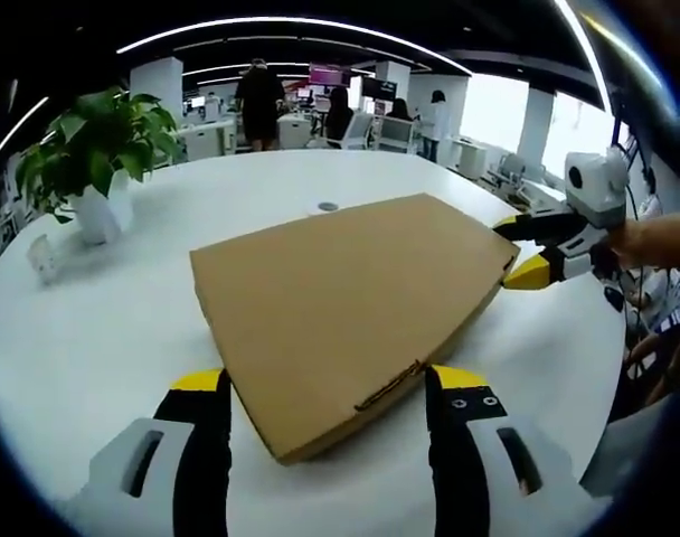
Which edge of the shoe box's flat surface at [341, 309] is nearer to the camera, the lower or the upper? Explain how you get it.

Normal (right, down, forward): (0.10, -0.75, -0.65)
Result: lower

